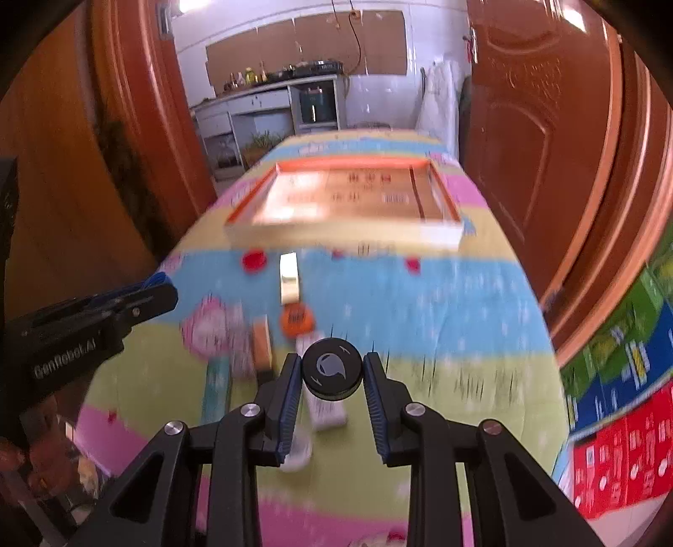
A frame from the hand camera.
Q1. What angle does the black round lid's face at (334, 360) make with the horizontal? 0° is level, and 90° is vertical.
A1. 11°

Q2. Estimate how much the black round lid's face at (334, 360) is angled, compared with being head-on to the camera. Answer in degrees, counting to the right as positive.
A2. 2

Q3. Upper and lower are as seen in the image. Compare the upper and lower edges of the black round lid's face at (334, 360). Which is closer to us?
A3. lower

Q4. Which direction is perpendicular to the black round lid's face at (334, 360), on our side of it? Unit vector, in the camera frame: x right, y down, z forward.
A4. [0.03, -0.62, -0.78]

